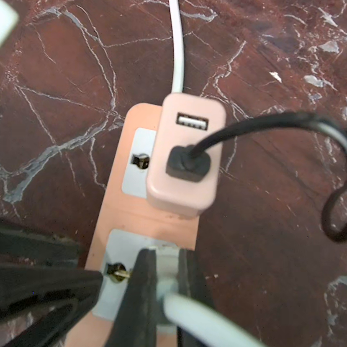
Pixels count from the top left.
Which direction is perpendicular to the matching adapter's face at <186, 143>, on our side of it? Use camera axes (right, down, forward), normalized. [0.01, -0.19, -0.98]
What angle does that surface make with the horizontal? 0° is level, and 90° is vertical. 1 degree
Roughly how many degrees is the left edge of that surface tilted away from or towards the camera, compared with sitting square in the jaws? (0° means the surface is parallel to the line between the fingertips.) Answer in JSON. {"direction": "away", "degrees": 1}
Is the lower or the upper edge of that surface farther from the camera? upper
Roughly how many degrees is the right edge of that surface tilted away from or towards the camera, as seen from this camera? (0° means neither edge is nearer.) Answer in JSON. {"direction": "away", "degrees": 3}
